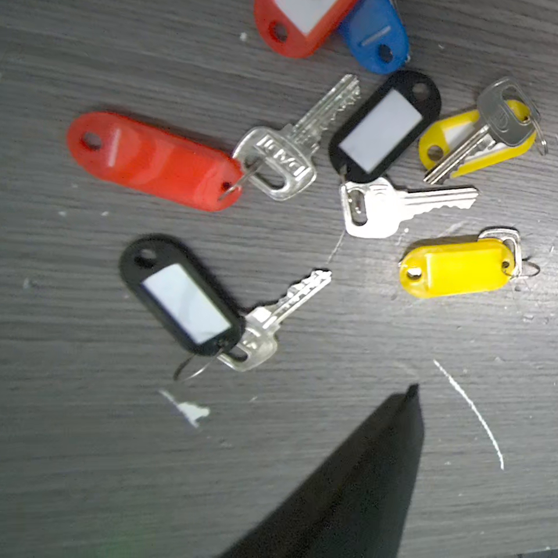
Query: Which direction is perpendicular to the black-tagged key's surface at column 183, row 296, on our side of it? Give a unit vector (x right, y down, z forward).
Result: [-0.33, 0.41, -0.85]
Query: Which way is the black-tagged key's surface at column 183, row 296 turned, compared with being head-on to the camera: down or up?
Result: down
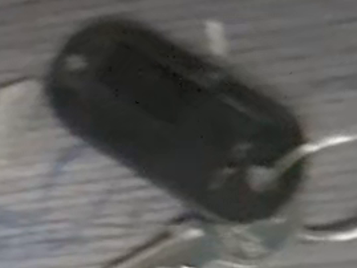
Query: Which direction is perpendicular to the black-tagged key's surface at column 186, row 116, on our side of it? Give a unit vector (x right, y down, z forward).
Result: [0.35, -0.08, -0.93]
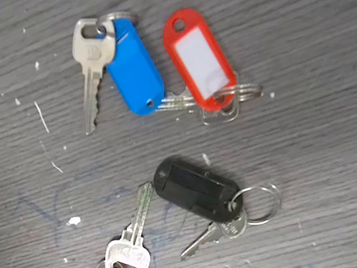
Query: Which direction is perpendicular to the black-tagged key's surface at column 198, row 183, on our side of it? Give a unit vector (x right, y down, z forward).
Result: [-0.14, -0.27, -0.95]
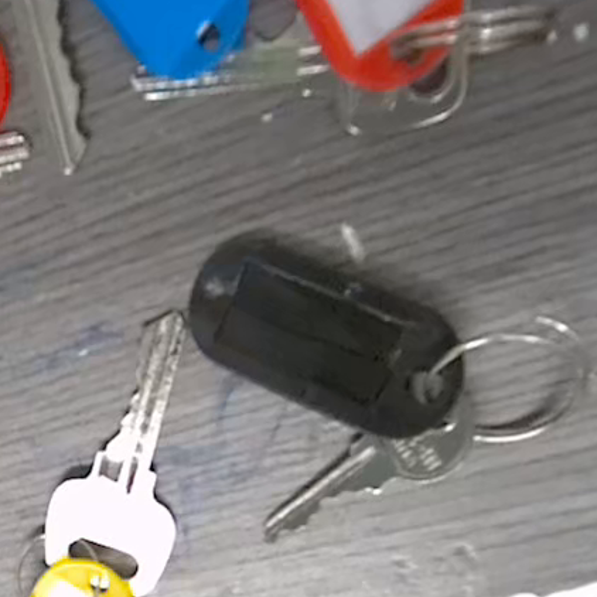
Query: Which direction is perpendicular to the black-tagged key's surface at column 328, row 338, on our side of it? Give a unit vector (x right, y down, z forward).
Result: [-0.09, -0.06, -0.99]
